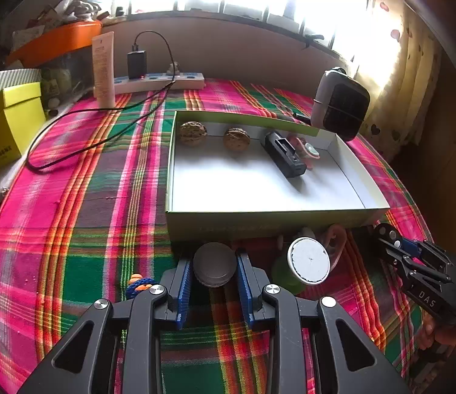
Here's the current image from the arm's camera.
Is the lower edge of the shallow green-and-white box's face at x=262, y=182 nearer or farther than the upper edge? Nearer.
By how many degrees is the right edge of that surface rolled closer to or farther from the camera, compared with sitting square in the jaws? 6° farther.
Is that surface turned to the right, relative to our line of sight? Yes.
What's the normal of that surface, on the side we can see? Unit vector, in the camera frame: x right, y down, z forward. [0.19, -0.63, -0.76]
